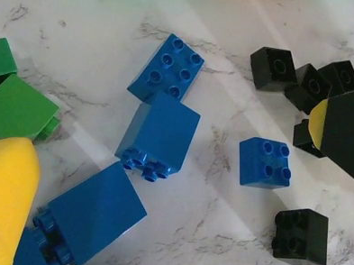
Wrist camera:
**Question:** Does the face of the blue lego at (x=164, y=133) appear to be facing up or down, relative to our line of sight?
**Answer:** up

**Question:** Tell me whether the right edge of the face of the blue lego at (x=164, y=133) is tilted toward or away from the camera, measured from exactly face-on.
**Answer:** away

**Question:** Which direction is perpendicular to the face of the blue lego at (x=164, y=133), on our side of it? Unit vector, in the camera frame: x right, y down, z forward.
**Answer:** [0.46, -0.21, -0.86]

